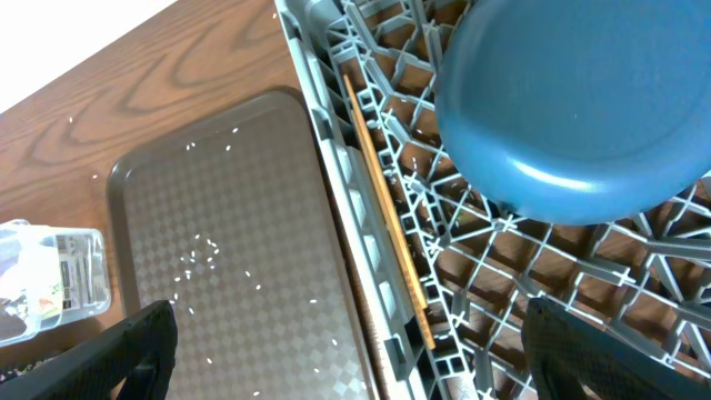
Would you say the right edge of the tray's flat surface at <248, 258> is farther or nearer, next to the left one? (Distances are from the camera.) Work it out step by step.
Normal (right, down, forward): x=-0.30, y=-0.07, z=-0.95
Result: nearer
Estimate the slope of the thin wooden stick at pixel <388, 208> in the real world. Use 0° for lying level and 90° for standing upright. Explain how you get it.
Ends: upper <343, 75>; lower <434, 347>
Axis, lower to upper (right, down, forward): x=-0.30, y=-0.94, z=0.18
Up: x=-0.31, y=-0.08, z=-0.95
Result: 0 degrees
